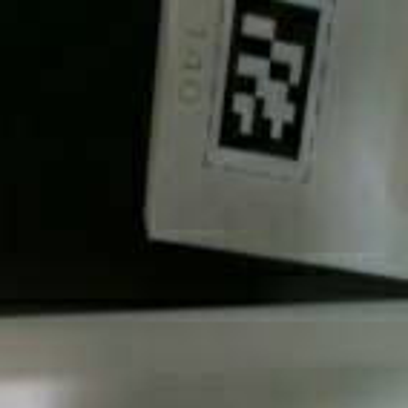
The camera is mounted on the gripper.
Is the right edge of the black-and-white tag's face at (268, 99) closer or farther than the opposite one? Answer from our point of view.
farther

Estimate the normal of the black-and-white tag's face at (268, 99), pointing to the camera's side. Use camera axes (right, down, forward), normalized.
[0.23, 0.23, -0.95]

